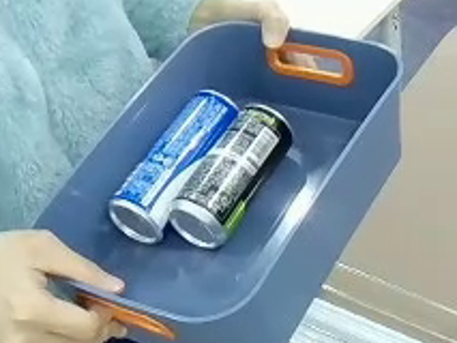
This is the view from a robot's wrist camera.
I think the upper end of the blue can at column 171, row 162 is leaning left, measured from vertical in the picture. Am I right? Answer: no
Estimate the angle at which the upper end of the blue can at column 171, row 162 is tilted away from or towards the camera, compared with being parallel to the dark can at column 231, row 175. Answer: 3 degrees towards
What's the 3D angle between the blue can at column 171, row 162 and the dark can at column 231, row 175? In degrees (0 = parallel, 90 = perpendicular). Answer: 3 degrees
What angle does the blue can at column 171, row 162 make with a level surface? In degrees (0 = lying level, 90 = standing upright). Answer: 4 degrees
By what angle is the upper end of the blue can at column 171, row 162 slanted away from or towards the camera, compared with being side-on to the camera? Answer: 27 degrees away
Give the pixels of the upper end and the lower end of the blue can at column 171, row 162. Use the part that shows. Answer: column 222, row 94 and column 122, row 231
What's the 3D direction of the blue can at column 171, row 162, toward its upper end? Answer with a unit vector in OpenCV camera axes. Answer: [0.50, -0.73, 0.47]
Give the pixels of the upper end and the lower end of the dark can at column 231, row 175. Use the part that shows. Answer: column 277, row 113 and column 186, row 239
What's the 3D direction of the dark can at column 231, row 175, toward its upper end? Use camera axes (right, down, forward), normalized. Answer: [0.50, -0.70, 0.51]
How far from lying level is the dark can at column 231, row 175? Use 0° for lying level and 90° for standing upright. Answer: 1 degree
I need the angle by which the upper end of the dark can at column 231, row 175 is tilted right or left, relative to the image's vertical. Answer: 36 degrees right
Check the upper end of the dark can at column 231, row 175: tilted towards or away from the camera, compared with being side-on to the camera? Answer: away
